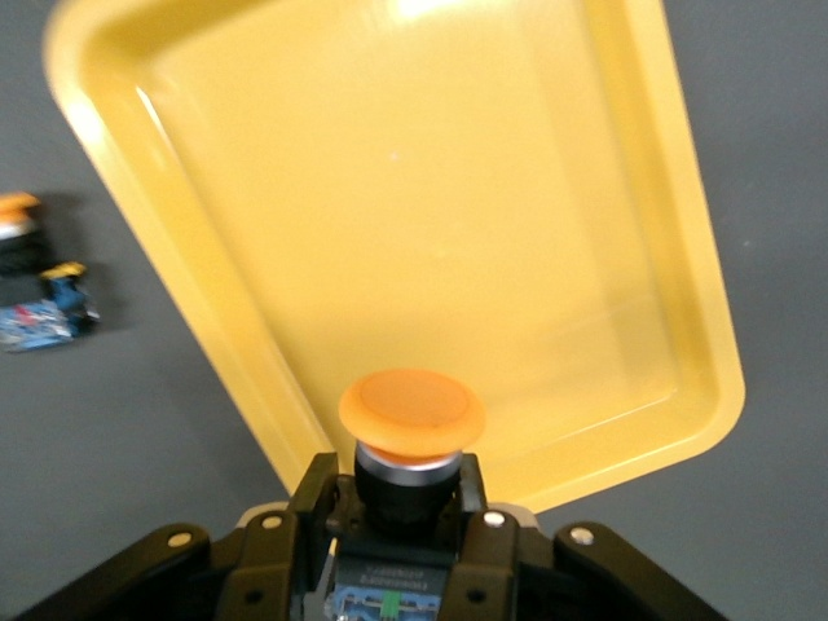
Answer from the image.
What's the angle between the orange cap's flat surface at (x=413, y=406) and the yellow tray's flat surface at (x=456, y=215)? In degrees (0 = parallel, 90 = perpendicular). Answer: 83 deg
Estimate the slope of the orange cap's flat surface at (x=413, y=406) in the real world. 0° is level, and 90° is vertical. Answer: 84 deg
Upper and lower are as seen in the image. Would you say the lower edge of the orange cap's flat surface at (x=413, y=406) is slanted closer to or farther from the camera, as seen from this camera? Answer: closer to the camera
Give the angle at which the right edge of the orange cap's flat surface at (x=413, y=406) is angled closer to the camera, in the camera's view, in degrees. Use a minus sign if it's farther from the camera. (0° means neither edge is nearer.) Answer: -6
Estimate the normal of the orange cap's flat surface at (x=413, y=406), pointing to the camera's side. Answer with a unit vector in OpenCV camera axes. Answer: x=0.06, y=-0.91, z=-0.42
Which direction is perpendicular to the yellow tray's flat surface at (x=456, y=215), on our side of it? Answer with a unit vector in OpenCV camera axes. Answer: x=0.03, y=0.31, z=-0.95
